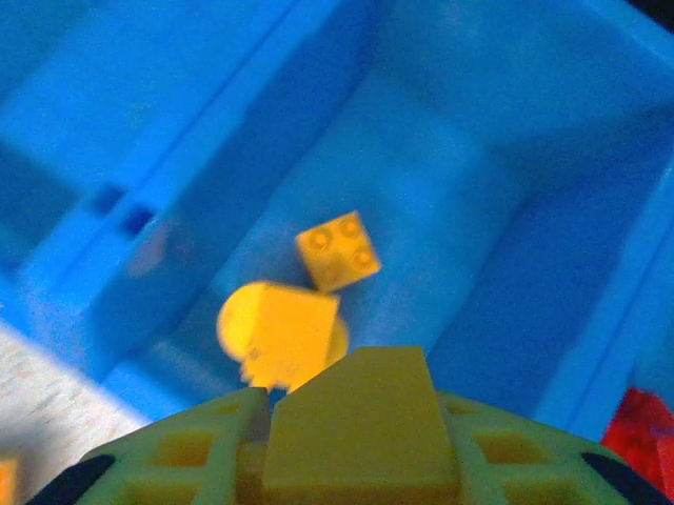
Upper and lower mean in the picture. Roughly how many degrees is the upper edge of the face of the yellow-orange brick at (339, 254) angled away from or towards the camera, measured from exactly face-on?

away by 8°

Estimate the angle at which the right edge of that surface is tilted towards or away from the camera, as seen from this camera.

away by 7°

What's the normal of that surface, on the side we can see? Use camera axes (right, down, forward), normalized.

(0.11, -0.13, -0.98)

